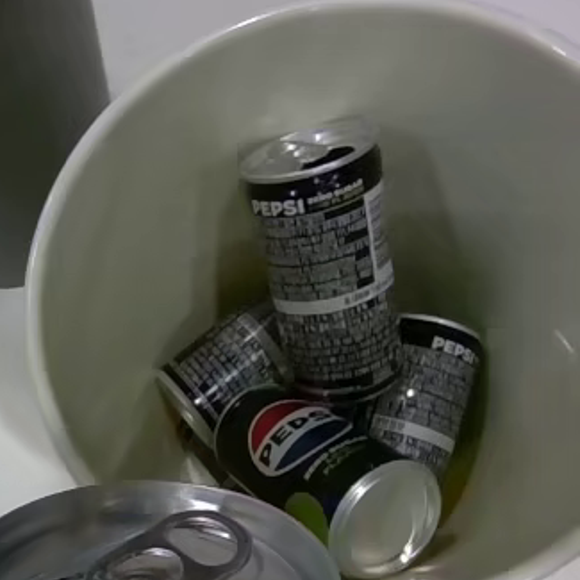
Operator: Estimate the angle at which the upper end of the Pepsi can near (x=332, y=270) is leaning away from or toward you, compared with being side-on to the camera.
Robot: 18° toward.
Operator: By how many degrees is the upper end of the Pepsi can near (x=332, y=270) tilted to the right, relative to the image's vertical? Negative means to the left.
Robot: -10
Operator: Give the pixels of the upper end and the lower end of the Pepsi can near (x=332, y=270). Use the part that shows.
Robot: (x=306, y=128) and (x=355, y=401)
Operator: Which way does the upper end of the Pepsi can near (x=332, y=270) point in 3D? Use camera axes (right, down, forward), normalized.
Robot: (-0.22, -0.93, -0.30)
